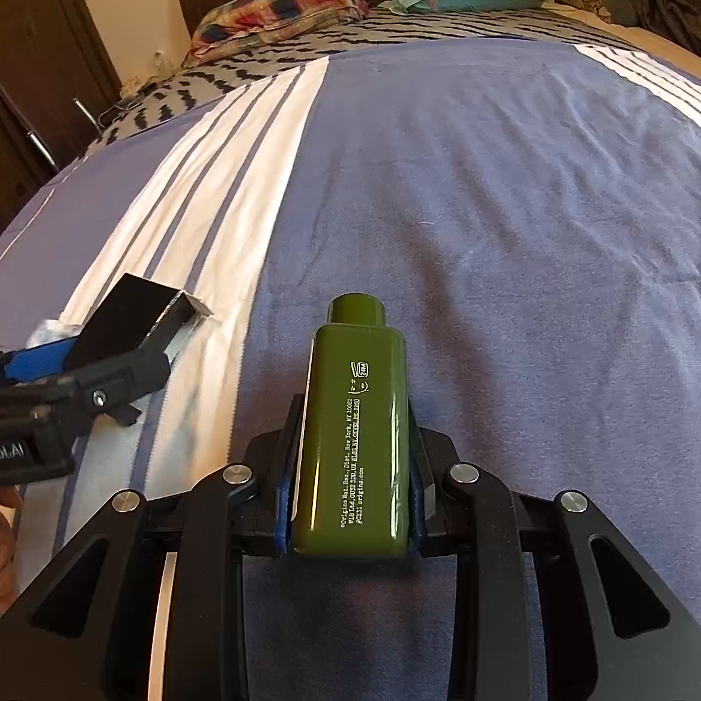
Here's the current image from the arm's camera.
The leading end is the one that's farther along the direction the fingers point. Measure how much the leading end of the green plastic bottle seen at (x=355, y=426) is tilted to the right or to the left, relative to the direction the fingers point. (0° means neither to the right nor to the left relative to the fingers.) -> 3° right
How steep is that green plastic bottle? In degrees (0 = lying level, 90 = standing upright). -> 3°
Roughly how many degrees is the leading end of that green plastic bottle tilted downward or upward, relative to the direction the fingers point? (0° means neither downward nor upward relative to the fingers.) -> 33° up
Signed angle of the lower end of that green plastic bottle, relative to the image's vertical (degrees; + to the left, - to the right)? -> 2
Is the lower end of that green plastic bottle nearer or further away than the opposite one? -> nearer
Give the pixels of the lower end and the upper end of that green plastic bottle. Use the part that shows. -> (x=350, y=558) and (x=359, y=293)
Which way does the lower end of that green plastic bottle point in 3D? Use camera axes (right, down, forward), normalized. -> x=-0.03, y=0.79, z=-0.61
